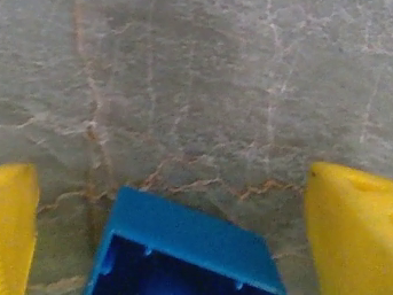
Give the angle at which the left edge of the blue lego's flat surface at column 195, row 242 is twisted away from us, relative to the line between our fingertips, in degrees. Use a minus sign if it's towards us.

-19

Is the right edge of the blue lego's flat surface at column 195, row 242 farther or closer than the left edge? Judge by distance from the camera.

farther

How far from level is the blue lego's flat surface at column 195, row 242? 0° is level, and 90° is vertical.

90°

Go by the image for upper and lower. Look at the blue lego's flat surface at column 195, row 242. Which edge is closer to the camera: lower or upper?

lower

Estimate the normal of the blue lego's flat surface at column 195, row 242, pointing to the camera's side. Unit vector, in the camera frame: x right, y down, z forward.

(0.34, -0.91, -0.22)

